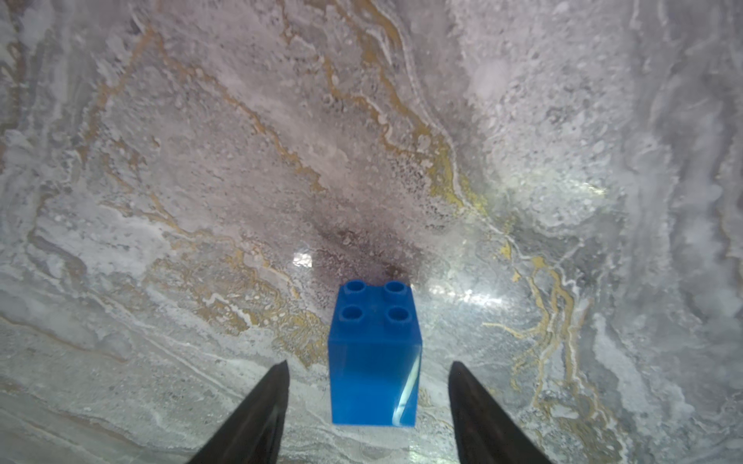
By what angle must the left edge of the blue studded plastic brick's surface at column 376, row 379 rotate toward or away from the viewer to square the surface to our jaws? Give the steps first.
Normal (right, down, forward): (-0.02, 0.37, -0.93)
Line between the fingertips: (1.00, 0.00, 0.02)
Result: turn it 2 degrees toward the viewer
